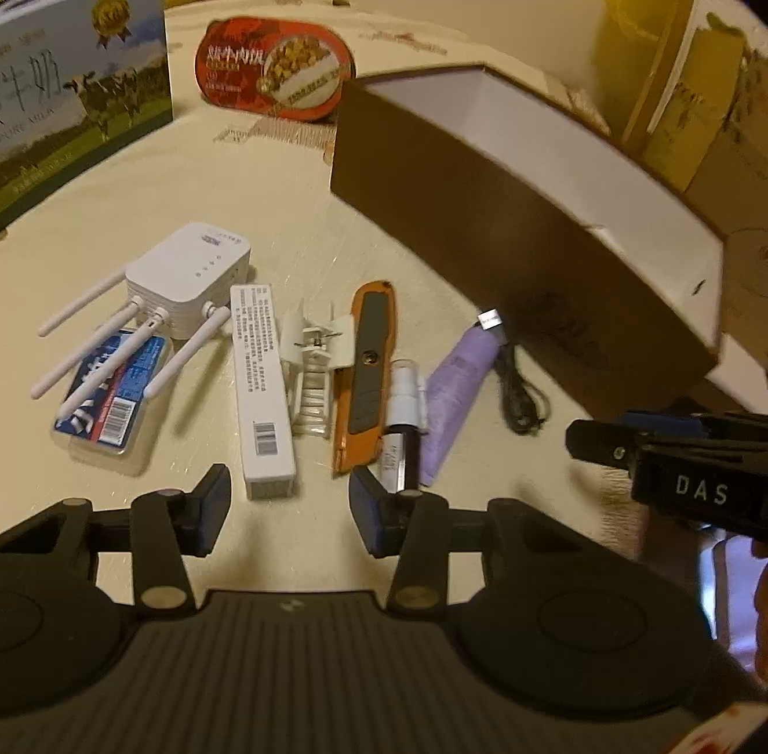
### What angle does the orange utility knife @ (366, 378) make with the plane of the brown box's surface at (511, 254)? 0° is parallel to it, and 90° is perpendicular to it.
52°

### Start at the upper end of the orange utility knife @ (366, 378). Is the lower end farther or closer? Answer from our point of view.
Closer

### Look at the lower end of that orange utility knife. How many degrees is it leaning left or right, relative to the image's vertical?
9° left

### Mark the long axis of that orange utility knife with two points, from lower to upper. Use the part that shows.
(349, 475) and (380, 280)

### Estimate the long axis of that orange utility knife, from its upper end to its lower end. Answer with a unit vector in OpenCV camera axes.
[-0.12, 0.86, -0.49]

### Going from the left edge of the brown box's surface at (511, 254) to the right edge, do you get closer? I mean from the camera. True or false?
True

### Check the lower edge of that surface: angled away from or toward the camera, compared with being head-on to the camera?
Away from the camera

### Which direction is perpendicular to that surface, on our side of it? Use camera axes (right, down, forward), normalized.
[-0.69, 0.54, -0.49]

